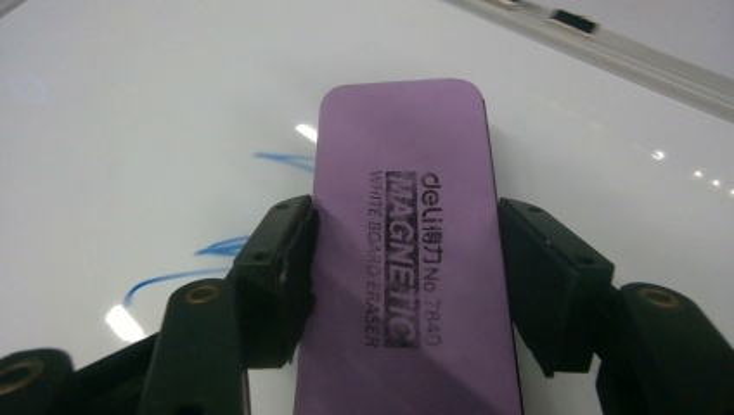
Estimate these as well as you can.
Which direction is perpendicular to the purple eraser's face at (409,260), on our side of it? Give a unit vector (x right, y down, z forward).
x=-0.11, y=-0.32, z=-0.94
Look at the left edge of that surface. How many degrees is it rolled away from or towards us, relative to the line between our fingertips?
7° away
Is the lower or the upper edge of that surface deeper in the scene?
upper
